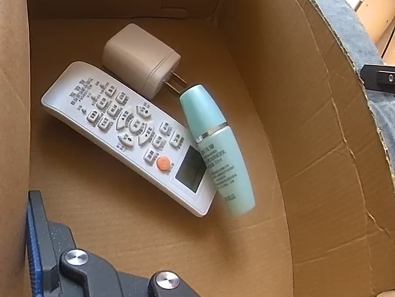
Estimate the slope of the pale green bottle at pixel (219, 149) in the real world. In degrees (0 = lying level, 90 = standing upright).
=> 9°.
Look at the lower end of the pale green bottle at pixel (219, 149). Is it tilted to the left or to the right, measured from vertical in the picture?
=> Right.
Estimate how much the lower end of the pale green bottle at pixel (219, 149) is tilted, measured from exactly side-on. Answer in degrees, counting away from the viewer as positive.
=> 3
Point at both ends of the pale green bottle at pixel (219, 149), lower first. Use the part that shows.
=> (245, 213) and (188, 88)
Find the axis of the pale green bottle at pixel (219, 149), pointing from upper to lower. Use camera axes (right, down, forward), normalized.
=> [0.46, 0.89, 0.01]
